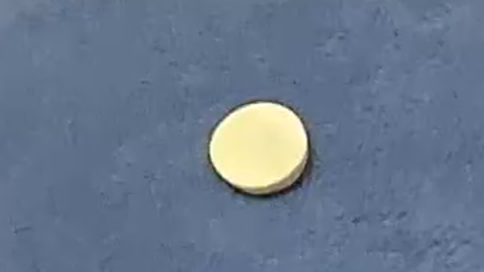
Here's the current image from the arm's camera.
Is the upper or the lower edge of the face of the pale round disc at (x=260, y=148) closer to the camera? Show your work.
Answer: Normal (right, down, forward): (-0.24, -0.47, -0.85)
Result: Lower
